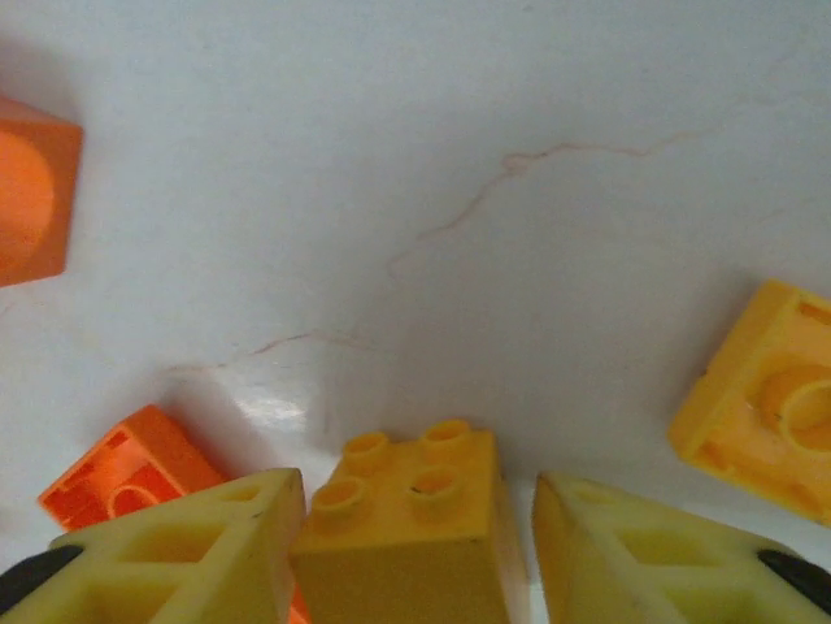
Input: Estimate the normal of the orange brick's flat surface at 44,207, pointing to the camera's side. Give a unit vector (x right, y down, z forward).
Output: x=0.85, y=0.43, z=-0.31
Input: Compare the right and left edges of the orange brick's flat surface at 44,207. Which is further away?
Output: right
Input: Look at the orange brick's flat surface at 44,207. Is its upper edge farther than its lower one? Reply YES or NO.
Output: NO
